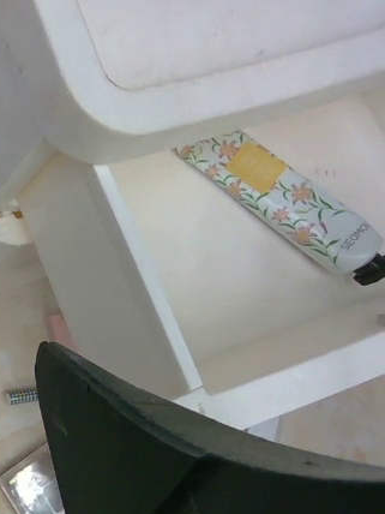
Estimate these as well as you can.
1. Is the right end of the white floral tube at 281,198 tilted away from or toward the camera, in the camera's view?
away
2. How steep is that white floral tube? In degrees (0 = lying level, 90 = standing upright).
8 degrees
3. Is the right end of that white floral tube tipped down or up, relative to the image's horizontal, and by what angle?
down by 38 degrees
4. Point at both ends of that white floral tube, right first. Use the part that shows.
384,277 and 194,130
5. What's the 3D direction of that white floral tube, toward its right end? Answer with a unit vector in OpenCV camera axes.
[0.71, 0.69, 0.13]
